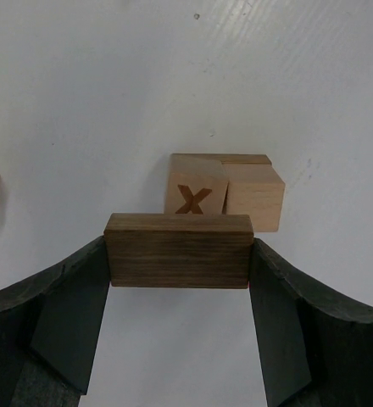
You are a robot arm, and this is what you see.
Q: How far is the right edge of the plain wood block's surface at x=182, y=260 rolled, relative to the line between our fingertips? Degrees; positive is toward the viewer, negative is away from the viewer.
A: 0
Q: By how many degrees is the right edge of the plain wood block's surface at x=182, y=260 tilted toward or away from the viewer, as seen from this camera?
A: 3 degrees toward
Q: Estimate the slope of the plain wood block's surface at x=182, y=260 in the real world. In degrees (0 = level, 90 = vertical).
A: 4 degrees
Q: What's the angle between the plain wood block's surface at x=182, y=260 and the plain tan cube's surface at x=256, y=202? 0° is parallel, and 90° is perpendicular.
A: 5 degrees
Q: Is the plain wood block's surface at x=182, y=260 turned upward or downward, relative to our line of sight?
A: down
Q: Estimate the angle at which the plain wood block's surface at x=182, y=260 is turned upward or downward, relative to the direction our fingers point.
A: 23 degrees up
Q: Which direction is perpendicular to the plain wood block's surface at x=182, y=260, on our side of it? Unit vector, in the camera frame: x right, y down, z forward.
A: x=-0.03, y=0.46, z=-0.89
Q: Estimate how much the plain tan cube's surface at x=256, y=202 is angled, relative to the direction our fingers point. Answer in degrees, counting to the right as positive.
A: 5
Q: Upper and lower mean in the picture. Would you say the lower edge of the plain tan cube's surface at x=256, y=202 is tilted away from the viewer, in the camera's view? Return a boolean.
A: true
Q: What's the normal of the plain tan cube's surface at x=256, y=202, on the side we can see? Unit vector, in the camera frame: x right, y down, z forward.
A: x=0.05, y=0.43, z=-0.90
